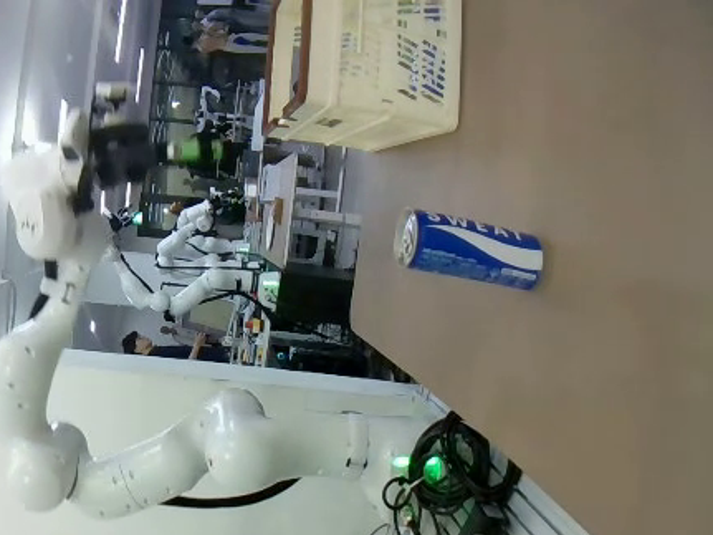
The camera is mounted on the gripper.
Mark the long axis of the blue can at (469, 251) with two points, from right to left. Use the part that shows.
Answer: (542, 271) and (395, 233)
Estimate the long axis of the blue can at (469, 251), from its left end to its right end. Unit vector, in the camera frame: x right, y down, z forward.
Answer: (0.96, 0.18, 0.21)
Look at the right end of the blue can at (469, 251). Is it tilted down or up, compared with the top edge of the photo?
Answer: Down
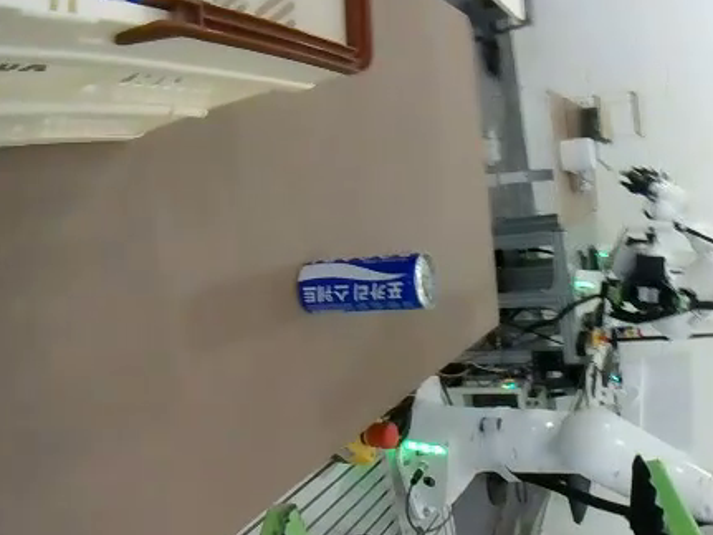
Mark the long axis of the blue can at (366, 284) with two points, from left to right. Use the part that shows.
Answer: (298, 289) and (434, 280)
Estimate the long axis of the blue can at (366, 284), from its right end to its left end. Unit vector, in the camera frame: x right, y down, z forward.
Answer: (-0.88, 0.06, 0.46)
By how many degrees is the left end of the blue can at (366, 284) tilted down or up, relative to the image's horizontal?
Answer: 4° down
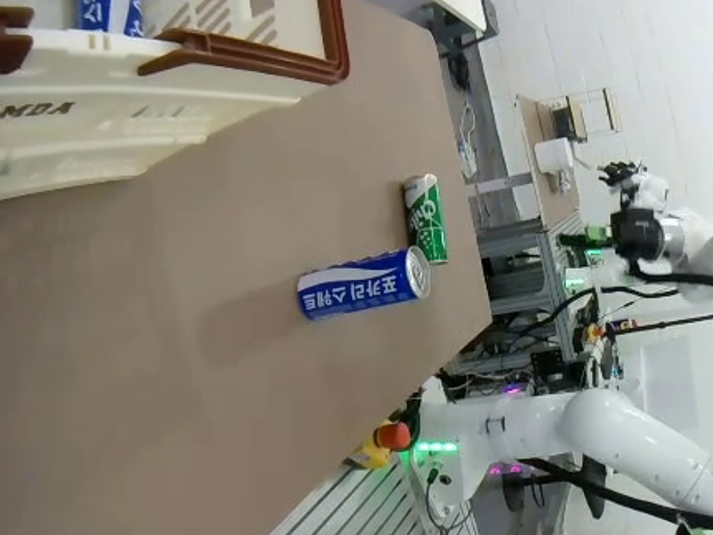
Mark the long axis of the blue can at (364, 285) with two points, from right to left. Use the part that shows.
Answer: (429, 271) and (298, 300)
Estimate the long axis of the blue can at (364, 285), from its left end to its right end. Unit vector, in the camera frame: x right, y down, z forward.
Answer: (0.88, -0.19, -0.44)
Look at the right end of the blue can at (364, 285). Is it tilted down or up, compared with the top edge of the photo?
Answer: Up
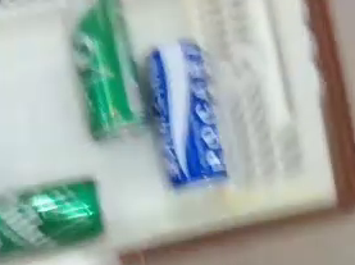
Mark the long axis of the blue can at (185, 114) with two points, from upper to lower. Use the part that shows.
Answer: (171, 43) and (200, 185)
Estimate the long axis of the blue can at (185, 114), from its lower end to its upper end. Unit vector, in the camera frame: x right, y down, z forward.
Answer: (-0.21, -0.96, 0.17)
